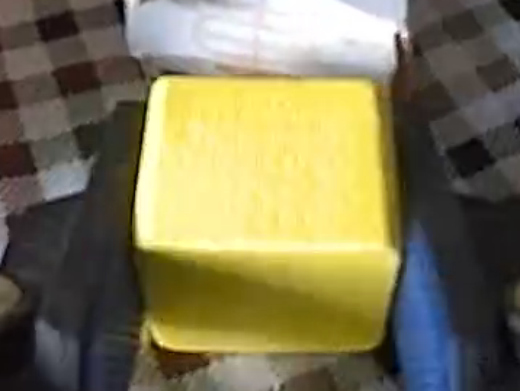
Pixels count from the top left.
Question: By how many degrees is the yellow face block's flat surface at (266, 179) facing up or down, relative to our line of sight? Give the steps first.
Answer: Normal (right, down, forward): (0.00, -0.50, -0.87)
Result: up by 31 degrees

